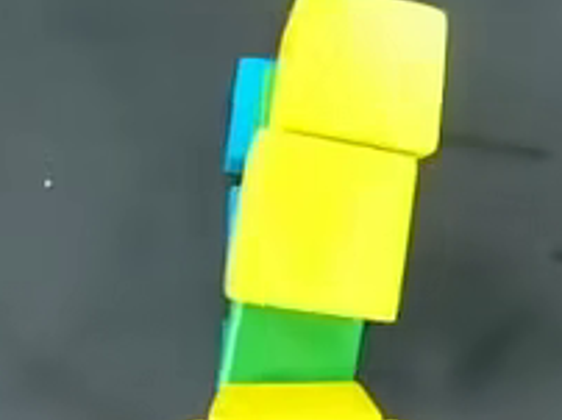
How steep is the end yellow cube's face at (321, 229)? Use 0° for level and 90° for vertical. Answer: 0°.
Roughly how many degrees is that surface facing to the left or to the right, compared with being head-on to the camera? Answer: 10° to the right.
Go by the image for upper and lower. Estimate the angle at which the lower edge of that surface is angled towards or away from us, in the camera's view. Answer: 3° towards us.
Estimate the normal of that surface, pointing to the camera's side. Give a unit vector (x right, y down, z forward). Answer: (0.10, -0.09, -0.99)
